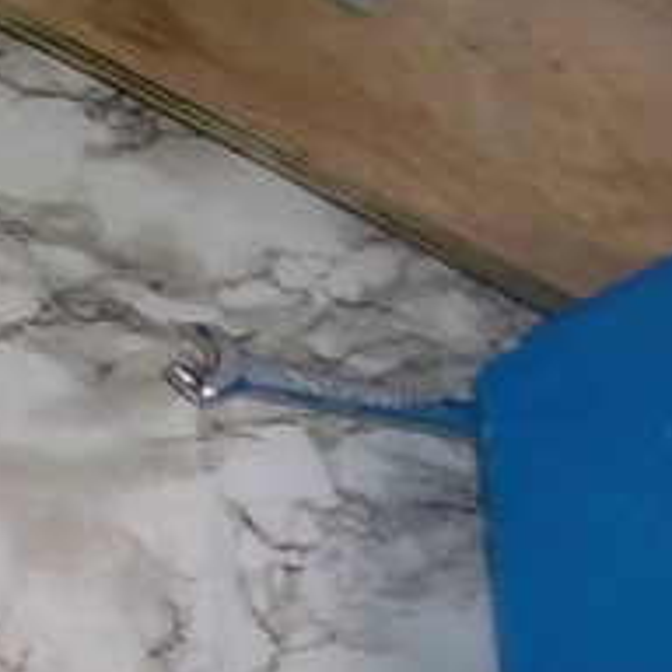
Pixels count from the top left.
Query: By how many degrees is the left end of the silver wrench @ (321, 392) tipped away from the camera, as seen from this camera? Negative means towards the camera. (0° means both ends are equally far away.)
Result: -36
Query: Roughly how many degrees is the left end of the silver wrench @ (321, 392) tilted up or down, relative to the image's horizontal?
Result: up by 12 degrees
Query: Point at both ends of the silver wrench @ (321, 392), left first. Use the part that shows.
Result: (169, 360) and (482, 426)
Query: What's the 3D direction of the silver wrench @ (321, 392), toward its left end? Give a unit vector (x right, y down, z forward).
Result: (-0.78, -0.22, -0.59)
